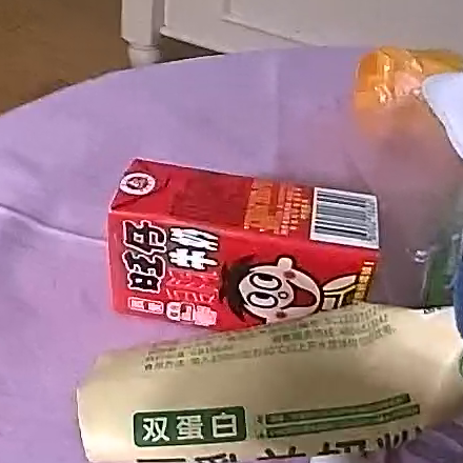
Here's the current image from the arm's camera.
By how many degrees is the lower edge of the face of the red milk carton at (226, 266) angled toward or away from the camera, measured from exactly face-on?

43° away

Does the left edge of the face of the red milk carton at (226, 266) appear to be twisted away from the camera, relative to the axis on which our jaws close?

Yes

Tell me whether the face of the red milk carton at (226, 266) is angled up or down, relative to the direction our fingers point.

Down

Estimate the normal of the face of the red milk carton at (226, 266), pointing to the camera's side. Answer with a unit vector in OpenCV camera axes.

x=-0.15, y=0.63, z=-0.76

